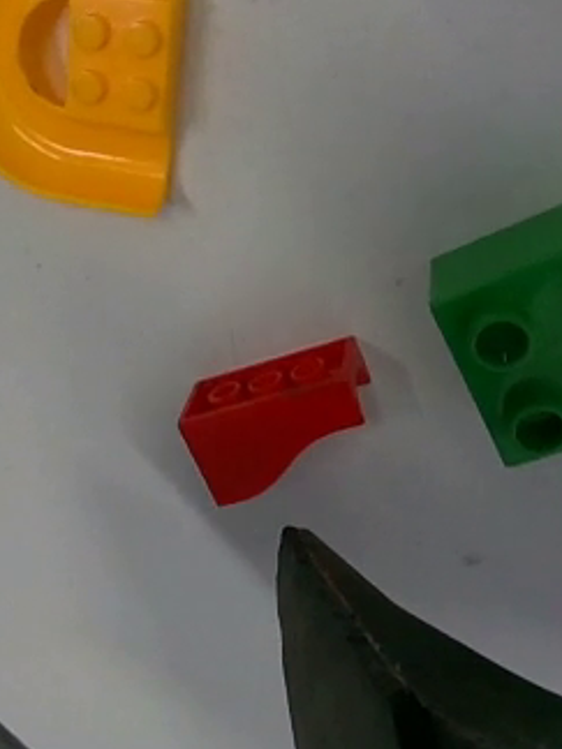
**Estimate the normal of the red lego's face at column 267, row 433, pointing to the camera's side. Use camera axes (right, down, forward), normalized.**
(-0.11, 0.47, -0.88)

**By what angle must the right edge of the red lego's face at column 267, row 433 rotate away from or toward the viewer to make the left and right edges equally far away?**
turn it away from the viewer by 8 deg

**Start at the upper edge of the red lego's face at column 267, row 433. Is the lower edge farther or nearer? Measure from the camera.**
farther

